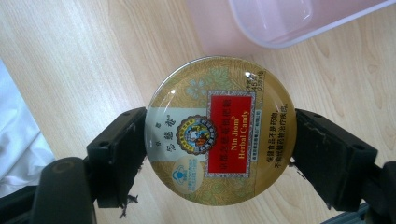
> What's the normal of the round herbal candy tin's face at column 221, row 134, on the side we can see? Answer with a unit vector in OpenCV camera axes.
x=0.03, y=0.18, z=-0.98
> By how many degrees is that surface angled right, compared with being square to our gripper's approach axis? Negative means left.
1
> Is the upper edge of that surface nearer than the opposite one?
Yes
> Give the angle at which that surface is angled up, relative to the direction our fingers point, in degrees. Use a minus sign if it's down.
8
